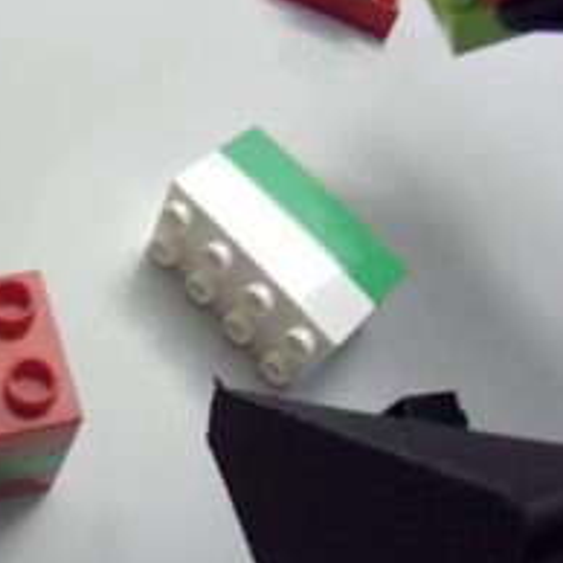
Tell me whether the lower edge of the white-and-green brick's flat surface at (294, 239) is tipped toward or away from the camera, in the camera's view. Toward
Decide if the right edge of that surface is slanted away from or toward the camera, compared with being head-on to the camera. Away
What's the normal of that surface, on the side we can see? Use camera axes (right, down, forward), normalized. (0.36, -0.49, -0.79)
